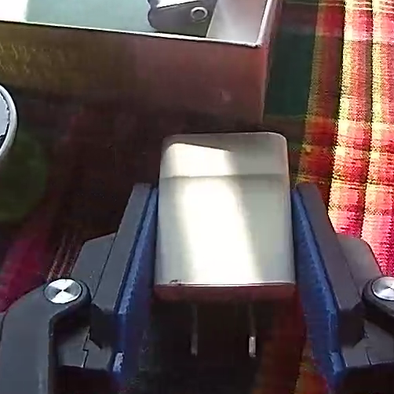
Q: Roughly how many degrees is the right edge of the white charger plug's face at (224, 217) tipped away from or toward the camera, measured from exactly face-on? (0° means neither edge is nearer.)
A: 1 degree toward
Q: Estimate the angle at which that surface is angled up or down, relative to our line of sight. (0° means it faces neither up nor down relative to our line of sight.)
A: 20 degrees up
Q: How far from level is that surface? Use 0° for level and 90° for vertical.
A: 3 degrees
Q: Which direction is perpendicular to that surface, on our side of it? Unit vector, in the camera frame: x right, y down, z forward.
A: (-0.06, -0.38, -0.92)
